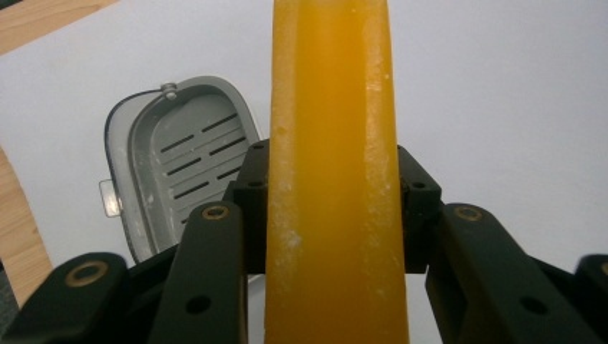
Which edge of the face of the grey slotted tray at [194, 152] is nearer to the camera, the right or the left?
The right edge
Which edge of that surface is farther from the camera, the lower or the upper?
The upper edge
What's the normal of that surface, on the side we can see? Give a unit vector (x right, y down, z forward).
[-0.20, -0.12, -0.97]
